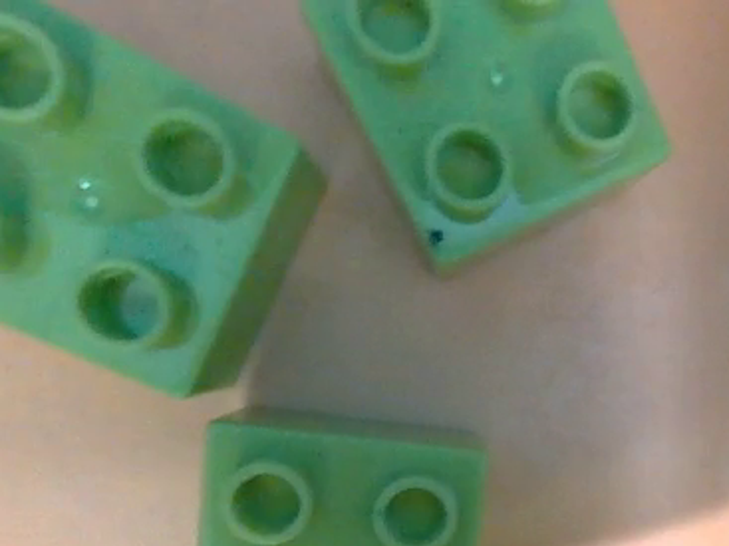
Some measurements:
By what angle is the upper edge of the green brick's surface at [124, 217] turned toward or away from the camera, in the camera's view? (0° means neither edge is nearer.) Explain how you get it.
Normal (right, down, forward): x=-0.08, y=-0.09, z=-0.99
Result: Away by 8°.
